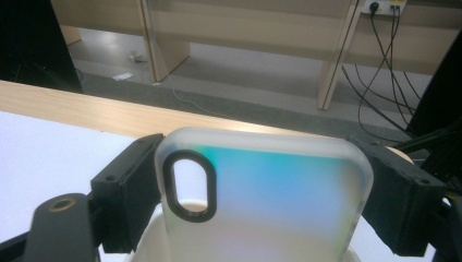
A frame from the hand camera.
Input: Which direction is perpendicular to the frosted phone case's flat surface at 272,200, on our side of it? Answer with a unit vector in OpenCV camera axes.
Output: (-0.09, 0.40, -0.91)
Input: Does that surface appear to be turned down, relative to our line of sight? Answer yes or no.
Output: Yes
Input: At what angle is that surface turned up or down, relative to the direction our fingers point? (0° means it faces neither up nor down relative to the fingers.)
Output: Down by 6 degrees
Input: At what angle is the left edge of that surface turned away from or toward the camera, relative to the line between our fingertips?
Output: Away from the camera by 6 degrees
